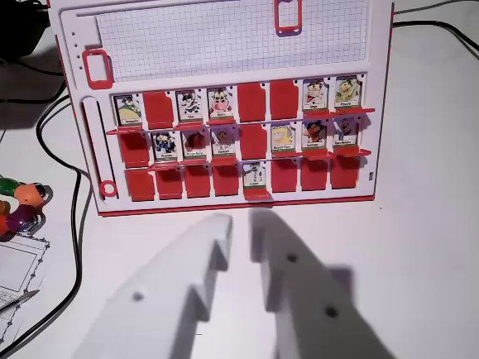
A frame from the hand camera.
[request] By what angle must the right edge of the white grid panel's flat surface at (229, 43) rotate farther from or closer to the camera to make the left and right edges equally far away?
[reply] turn it closer to the camera by 1°
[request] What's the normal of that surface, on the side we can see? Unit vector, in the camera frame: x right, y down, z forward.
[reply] [0.05, 0.29, -0.95]
